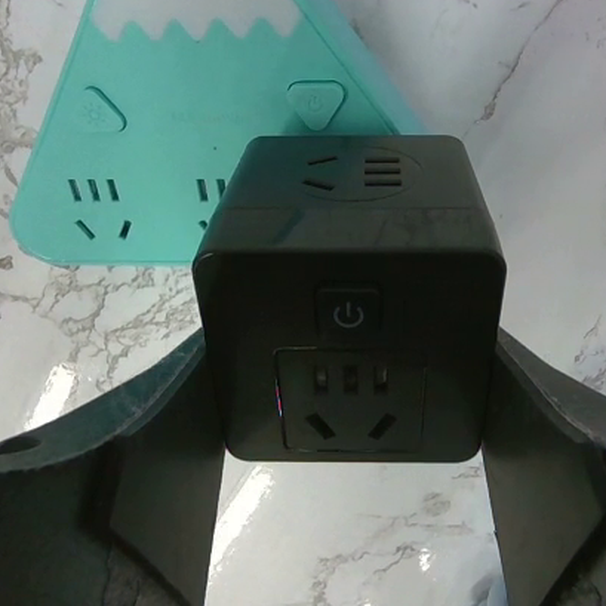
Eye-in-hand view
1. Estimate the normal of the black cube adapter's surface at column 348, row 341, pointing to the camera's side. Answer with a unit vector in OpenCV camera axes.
(-0.09, 0.59, -0.80)
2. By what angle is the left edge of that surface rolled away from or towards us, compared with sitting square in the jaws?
Away by 1°
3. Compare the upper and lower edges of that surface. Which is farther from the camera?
Lower
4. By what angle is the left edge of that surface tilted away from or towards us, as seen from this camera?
Away by 2°
